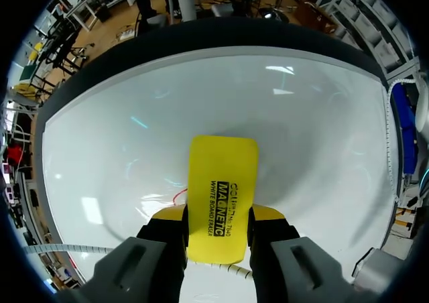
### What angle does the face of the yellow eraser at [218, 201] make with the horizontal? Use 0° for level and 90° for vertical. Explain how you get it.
Normal (right, down, forward): x=-0.02, y=0.00, z=-1.00
Up: x=-0.03, y=-0.04, z=-1.00
Result: 3 degrees

